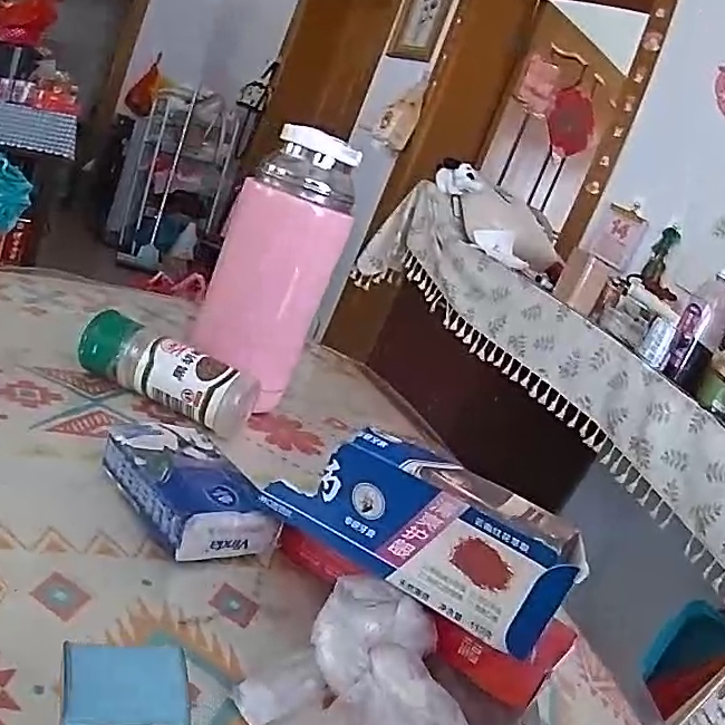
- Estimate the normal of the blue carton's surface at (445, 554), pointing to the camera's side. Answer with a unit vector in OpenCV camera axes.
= (-0.50, 0.05, -0.86)
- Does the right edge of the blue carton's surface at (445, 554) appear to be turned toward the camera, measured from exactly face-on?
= Yes.
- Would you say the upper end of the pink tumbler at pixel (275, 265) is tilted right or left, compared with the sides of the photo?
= Right.
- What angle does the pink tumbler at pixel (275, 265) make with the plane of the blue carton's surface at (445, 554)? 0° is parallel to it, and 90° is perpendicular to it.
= 4 degrees.
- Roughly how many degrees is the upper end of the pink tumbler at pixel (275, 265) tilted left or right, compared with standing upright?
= 0 degrees.
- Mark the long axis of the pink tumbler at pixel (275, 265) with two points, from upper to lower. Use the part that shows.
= (325, 132) and (225, 399)
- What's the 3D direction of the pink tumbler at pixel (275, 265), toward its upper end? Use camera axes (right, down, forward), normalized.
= (0.41, -0.89, -0.21)
